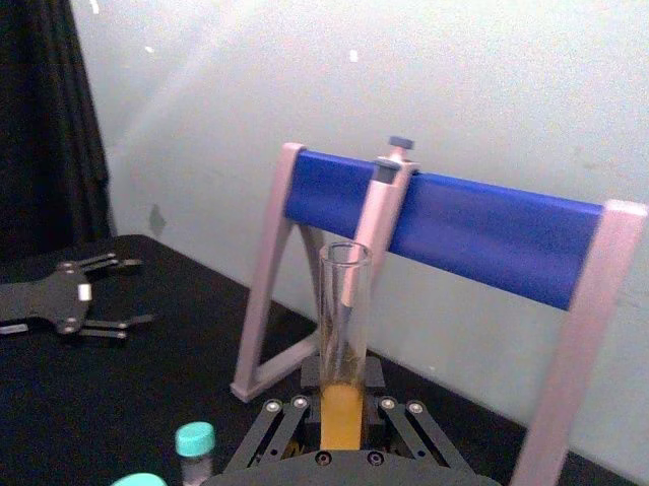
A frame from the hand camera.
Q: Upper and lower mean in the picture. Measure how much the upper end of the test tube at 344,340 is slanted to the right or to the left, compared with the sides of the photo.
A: 3° to the right
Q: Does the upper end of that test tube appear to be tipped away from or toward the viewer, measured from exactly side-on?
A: toward the viewer
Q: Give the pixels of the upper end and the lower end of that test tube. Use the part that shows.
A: 349,242 and 339,450
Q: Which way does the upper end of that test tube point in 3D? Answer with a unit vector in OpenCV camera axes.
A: [0.02, -0.92, -0.38]
